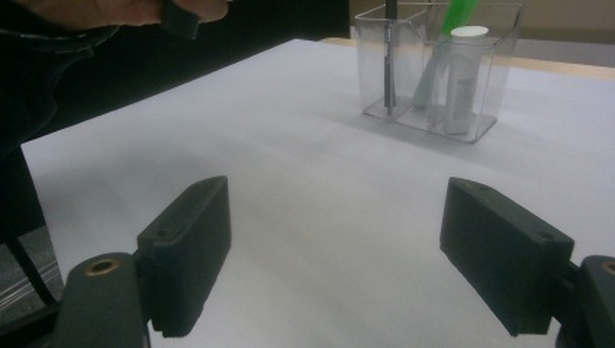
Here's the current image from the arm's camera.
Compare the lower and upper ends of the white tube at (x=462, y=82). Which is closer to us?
Upper

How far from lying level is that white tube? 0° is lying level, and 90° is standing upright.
89 degrees

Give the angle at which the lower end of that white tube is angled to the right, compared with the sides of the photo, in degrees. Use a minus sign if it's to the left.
-7

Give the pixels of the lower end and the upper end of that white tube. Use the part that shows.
(x=455, y=133) and (x=469, y=26)

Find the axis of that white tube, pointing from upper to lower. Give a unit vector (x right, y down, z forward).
[0.16, 0.79, 0.59]

